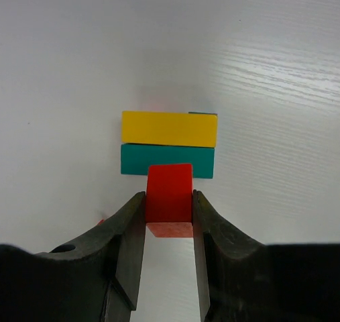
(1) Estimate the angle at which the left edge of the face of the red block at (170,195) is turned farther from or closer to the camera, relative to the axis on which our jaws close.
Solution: 5° farther
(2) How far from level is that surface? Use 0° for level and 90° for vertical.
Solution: 43°
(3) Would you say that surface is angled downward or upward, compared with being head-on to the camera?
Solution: Up
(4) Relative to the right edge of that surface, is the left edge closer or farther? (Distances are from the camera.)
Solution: Farther
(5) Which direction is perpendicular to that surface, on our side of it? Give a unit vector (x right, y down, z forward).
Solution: [-0.13, -0.57, -0.81]
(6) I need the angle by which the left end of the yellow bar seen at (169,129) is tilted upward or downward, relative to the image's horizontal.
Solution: 0°
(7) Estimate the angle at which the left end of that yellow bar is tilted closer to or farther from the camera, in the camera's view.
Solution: 8° farther
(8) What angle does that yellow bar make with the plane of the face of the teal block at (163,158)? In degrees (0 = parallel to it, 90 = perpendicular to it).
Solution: 1°
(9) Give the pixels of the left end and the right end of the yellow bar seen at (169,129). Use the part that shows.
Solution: (122,129) and (216,129)
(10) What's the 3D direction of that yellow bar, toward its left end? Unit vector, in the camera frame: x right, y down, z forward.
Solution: [-0.99, -0.01, 0.13]
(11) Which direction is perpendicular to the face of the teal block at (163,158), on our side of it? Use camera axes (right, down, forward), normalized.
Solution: [-0.12, 0.14, -0.98]
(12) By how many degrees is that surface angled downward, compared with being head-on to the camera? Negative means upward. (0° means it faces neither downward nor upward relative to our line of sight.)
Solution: 8
